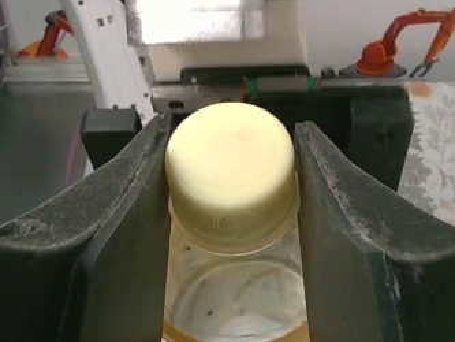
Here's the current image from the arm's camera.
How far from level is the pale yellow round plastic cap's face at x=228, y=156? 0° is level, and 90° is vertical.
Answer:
8°
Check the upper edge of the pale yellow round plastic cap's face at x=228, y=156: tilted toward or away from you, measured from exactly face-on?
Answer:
Away
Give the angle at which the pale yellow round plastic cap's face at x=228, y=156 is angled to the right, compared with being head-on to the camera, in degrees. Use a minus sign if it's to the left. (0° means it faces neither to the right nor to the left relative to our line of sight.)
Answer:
0
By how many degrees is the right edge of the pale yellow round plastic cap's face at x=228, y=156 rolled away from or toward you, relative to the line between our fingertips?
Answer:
1° away
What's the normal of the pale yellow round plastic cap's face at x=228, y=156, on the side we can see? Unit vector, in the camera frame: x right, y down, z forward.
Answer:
(-0.01, -0.51, -0.86)
